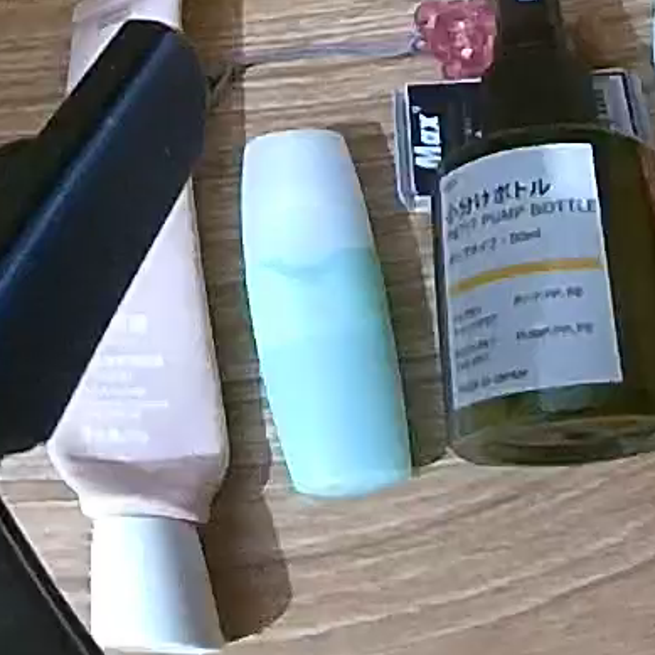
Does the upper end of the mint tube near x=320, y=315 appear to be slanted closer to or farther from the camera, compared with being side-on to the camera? Farther.
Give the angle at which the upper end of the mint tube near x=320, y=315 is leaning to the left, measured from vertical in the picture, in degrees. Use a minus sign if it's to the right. 8
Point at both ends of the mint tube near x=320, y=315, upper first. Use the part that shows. x=296, y=129 and x=351, y=498
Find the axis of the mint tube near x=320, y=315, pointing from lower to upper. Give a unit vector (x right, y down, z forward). (-0.11, -0.95, 0.29)
